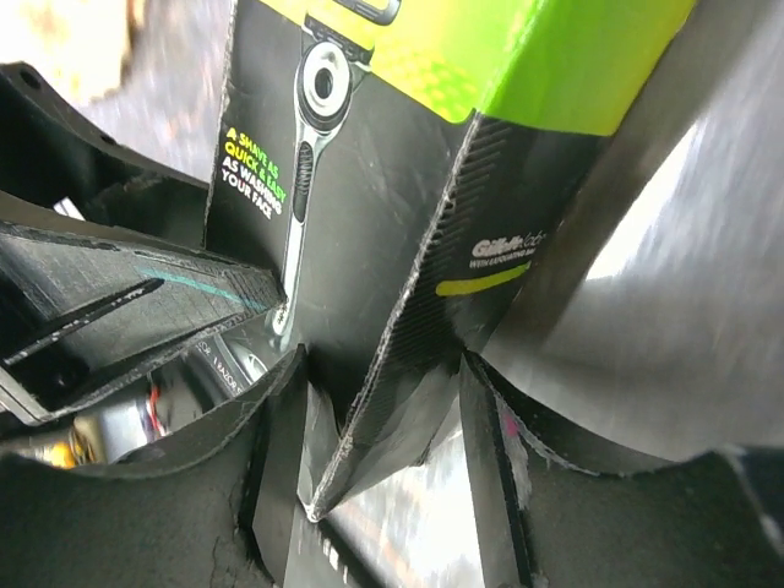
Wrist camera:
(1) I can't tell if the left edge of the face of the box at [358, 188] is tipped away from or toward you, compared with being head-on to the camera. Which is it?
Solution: away
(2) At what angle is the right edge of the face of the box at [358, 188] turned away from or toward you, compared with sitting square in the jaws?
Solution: 47 degrees toward
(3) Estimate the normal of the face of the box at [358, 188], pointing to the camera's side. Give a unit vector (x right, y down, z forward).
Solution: (-0.73, 0.20, -0.65)
